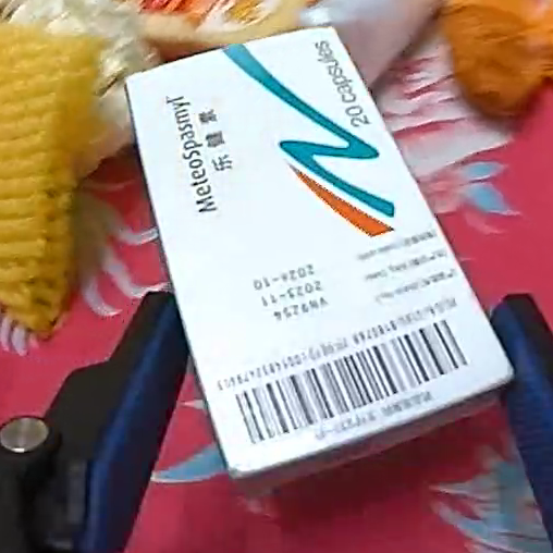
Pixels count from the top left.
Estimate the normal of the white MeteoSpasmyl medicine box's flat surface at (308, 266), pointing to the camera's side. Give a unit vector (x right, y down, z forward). [-0.06, -0.44, -0.90]
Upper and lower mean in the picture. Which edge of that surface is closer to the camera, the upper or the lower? Lower.
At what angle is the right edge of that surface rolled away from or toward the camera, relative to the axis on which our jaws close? 1 deg away.
